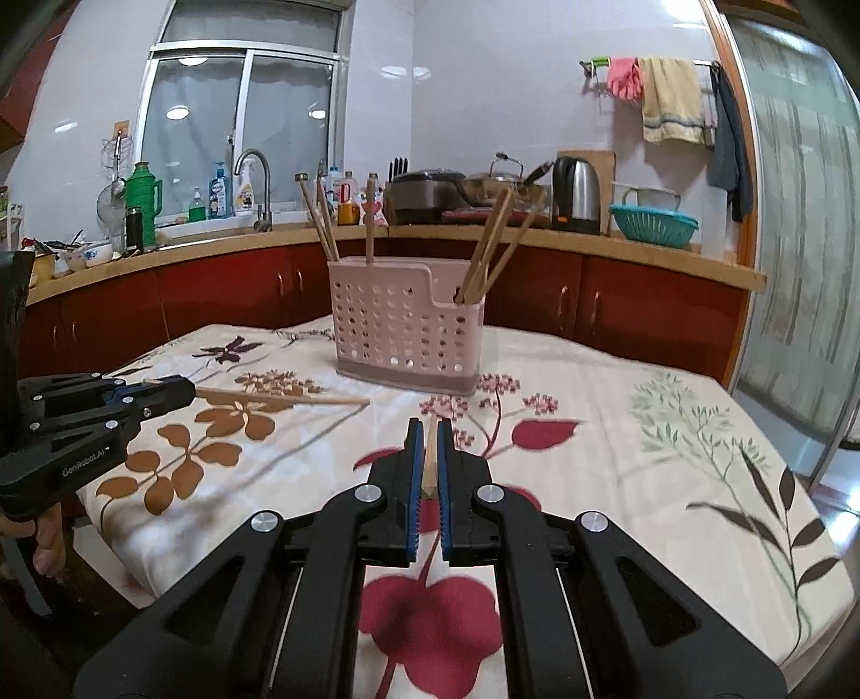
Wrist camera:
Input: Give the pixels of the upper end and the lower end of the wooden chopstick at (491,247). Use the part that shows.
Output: (513,190) and (468,304)
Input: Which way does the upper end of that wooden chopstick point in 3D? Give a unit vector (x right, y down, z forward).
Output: (0.17, -0.53, -0.83)
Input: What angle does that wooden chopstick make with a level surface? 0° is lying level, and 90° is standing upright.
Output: 53°
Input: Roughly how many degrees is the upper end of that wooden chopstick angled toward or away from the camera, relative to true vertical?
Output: 34° toward the camera
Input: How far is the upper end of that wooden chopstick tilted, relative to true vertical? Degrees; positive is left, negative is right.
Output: -18
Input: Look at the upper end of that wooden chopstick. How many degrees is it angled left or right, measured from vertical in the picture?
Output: 22° right
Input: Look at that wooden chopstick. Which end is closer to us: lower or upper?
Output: the upper end
